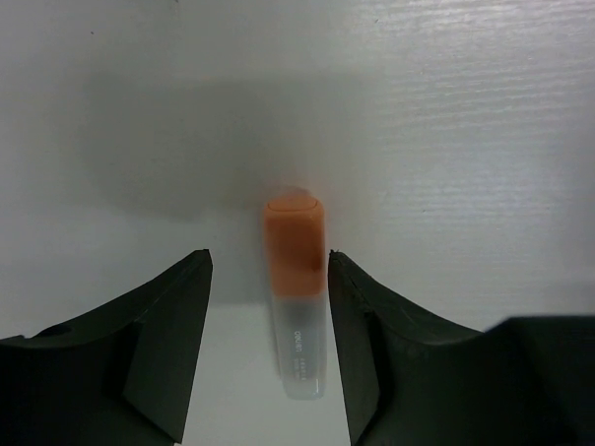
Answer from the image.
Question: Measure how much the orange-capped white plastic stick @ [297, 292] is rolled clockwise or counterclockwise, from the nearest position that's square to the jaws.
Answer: CCW by 2 deg

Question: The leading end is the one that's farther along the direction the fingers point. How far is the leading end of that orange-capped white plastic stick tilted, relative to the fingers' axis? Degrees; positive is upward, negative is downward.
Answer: 75

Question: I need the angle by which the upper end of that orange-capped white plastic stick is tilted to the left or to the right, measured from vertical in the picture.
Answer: left by 2 deg

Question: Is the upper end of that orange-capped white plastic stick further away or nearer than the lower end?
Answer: nearer

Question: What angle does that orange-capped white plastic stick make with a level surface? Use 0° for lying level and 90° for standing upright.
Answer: 6 deg

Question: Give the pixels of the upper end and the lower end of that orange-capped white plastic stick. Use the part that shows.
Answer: [294, 194] and [300, 399]

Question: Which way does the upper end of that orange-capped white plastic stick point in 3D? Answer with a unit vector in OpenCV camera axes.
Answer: x=-0.02, y=-0.80, z=-0.61

